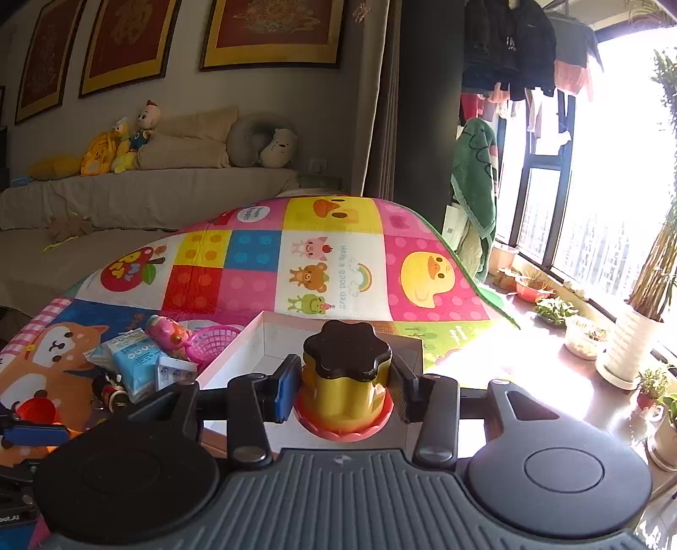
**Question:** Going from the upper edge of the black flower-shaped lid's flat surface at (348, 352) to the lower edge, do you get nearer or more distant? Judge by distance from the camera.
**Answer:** Nearer.

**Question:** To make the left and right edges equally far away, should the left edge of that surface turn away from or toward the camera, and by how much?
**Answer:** Turn it away from the camera by 5 degrees.

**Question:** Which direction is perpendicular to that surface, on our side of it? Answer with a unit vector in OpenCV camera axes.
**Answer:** [0.04, -0.88, -0.48]

